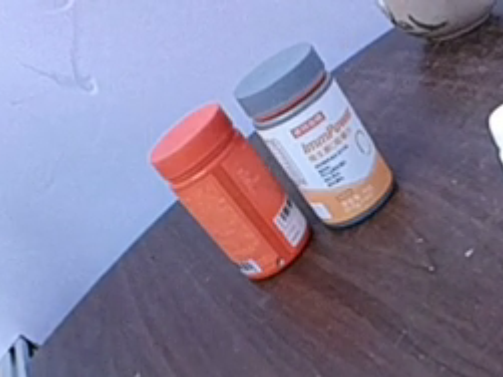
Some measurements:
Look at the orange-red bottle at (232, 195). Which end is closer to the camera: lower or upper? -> upper
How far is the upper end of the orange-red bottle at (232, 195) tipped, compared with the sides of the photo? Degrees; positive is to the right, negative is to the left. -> -38
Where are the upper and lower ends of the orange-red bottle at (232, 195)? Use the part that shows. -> (178, 124) and (287, 265)
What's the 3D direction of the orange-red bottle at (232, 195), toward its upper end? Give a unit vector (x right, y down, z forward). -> x=-0.57, y=-0.74, z=-0.36
